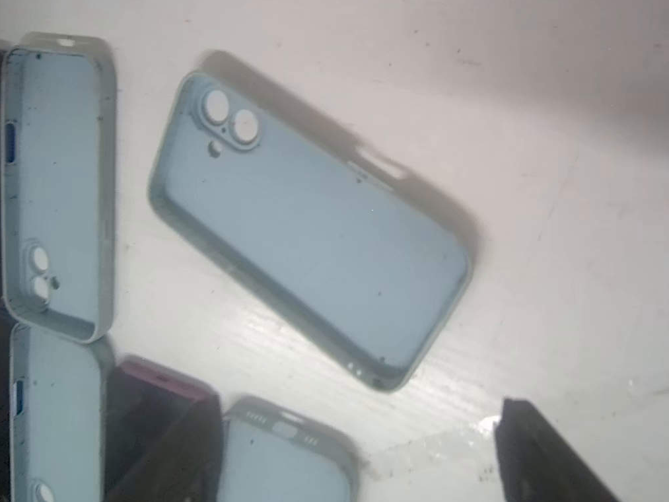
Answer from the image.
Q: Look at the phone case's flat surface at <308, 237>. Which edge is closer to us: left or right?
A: right
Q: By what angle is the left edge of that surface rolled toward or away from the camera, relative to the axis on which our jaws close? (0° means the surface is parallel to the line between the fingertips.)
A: away by 21°
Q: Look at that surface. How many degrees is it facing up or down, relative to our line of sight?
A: down by 15°
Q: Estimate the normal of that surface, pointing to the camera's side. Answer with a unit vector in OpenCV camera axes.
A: x=-0.39, y=0.26, z=-0.88
